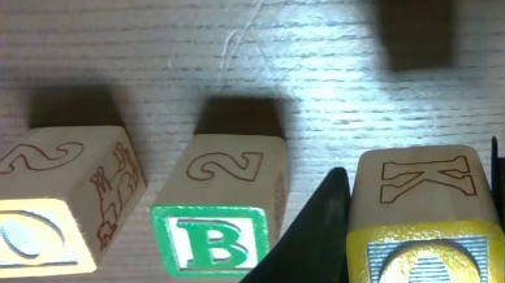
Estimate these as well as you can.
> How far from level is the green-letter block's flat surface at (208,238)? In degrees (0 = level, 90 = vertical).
3°
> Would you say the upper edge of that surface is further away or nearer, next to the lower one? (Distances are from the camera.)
Nearer
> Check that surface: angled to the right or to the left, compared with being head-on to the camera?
To the left
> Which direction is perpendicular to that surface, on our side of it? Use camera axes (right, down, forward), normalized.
[-0.24, 0.57, -0.78]
